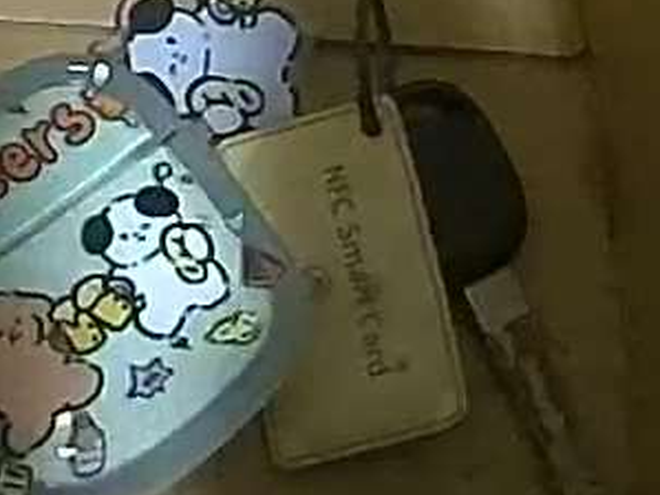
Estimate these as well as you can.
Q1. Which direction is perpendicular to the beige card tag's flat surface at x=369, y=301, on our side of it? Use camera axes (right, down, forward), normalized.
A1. x=0.28, y=-0.33, z=-0.90

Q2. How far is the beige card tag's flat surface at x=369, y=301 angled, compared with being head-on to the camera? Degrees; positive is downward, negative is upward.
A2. -18

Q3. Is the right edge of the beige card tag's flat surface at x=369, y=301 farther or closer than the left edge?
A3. farther

